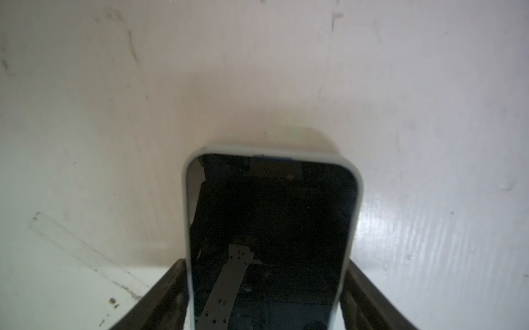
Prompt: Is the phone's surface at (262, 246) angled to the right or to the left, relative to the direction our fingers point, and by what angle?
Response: 3° to the left

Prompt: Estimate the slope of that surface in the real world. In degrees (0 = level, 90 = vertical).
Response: 4°

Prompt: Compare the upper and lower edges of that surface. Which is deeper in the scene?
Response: The lower edge

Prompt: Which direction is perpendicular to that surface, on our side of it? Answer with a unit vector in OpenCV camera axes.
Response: [-0.04, 0.20, -0.98]

